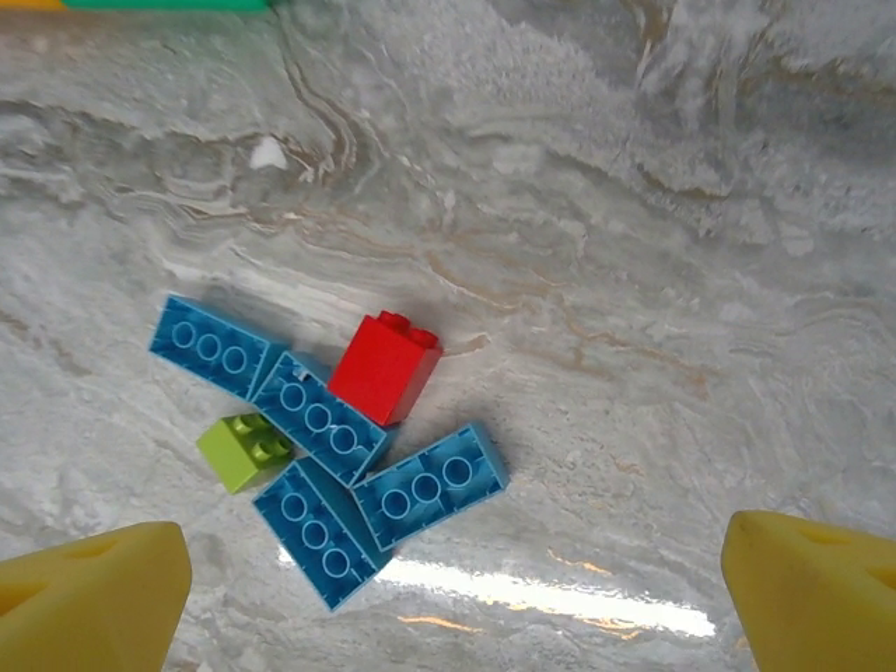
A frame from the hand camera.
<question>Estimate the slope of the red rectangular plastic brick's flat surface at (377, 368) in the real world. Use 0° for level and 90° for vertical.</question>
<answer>0 degrees.</answer>
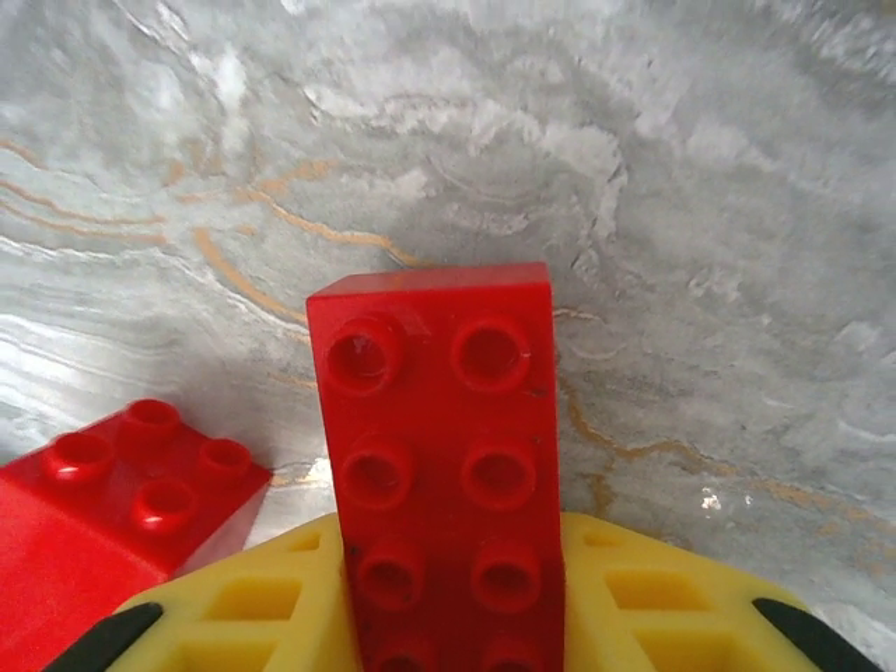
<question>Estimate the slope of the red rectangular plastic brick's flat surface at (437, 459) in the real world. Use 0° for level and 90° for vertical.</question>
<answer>5 degrees.</answer>
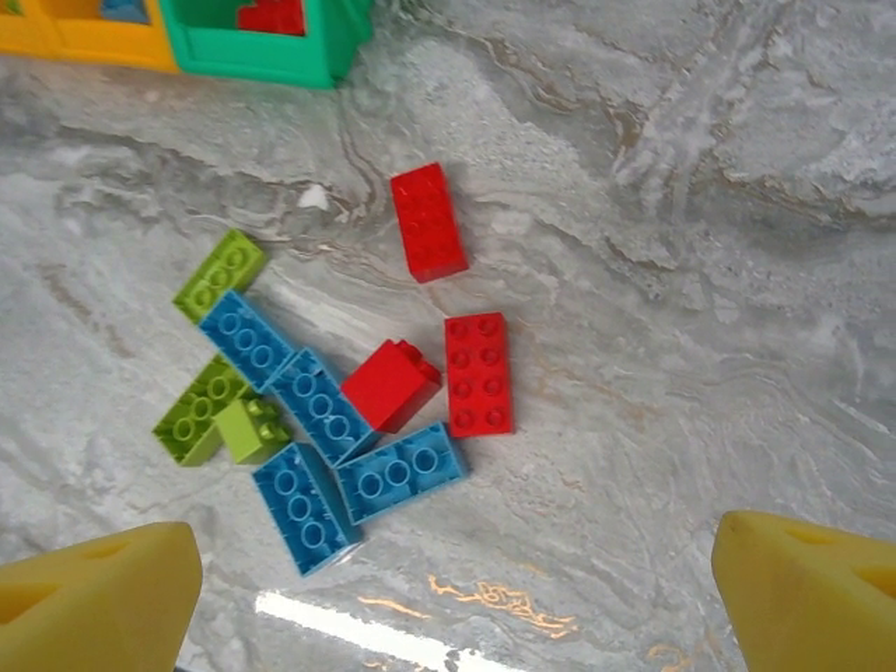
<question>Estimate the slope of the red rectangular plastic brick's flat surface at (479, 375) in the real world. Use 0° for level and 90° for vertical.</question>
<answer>3 degrees.</answer>
